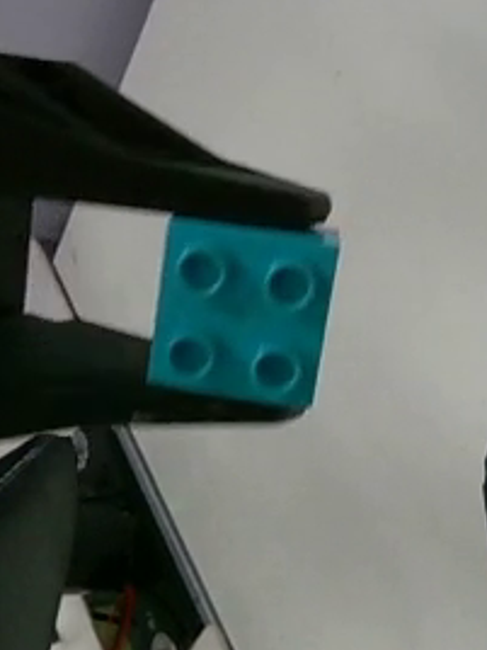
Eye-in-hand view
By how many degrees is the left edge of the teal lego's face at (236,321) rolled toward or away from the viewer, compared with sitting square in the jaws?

3° away

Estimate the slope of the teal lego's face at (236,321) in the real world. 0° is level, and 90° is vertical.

51°

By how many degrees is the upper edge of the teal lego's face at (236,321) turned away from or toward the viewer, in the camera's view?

12° toward

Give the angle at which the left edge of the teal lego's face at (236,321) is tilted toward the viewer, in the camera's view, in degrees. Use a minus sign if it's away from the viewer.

-7

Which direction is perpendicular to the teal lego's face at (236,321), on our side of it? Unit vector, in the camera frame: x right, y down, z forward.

[-0.11, 0.21, -0.97]

